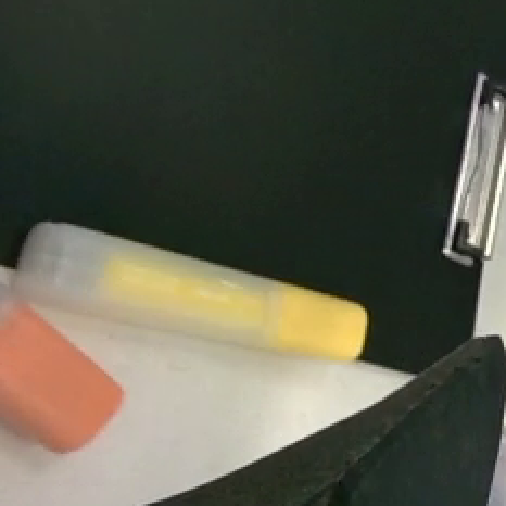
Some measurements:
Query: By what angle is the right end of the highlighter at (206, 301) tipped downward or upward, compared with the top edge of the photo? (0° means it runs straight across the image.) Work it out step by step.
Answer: Ends: right (365, 340); left (19, 255)
Result: 14° downward
